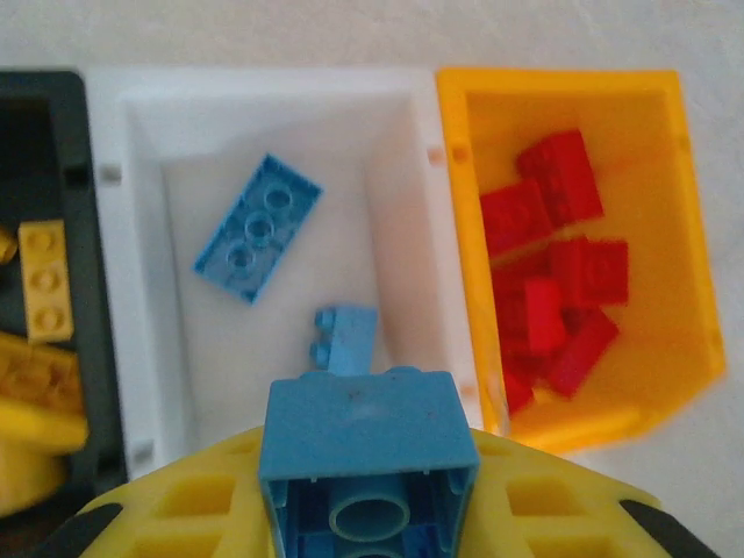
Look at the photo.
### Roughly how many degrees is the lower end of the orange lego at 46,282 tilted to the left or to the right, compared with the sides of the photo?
to the right by 5°

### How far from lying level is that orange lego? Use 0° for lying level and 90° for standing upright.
1°

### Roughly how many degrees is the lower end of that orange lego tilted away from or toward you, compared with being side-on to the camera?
toward me by 6°

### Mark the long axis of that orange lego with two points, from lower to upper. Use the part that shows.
51,341 and 40,221

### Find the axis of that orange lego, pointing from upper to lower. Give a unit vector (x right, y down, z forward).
[0.13, 0.99, -0.05]

